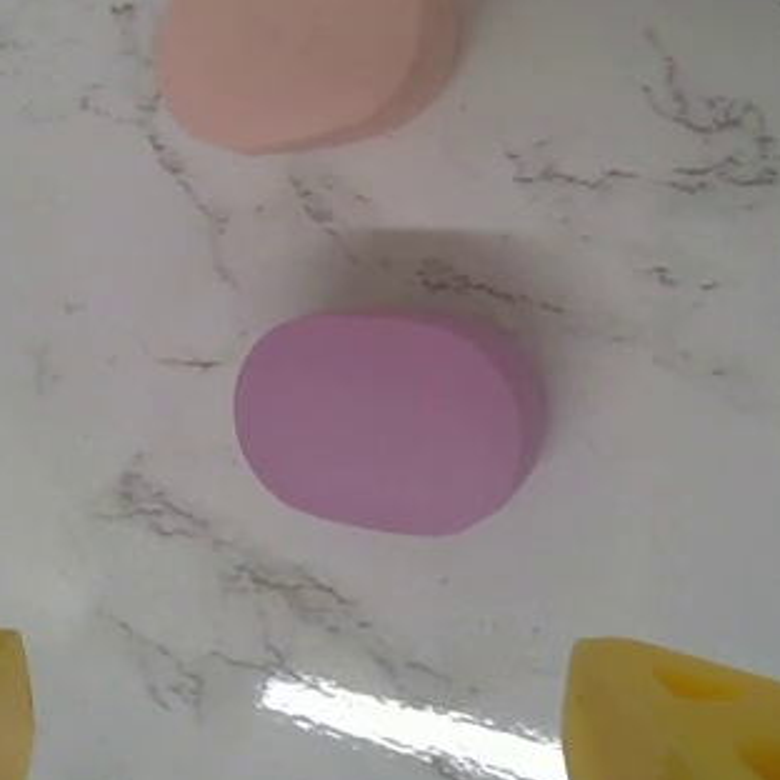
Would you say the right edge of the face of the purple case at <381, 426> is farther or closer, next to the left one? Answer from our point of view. closer
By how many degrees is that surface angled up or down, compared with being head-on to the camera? down by 15 degrees
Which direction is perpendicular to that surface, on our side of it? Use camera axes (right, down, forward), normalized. [-0.40, 0.21, -0.89]
